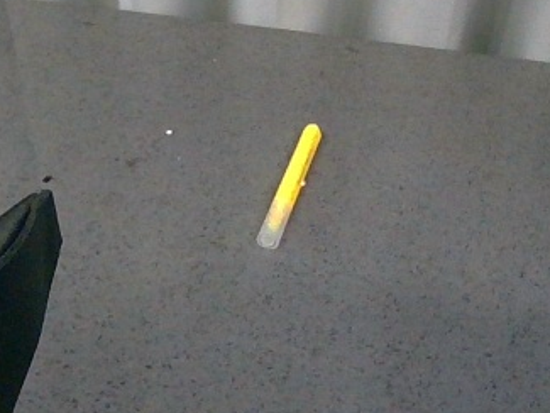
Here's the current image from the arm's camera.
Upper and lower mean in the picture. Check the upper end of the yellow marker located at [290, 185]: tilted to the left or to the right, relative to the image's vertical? to the right
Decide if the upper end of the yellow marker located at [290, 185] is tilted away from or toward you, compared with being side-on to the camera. away from me
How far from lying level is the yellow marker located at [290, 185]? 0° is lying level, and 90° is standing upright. 4 deg
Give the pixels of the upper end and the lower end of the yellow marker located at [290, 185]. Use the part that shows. [316, 124] and [264, 247]
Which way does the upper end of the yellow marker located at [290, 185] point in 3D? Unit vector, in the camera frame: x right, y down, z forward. [0.30, -0.67, 0.68]
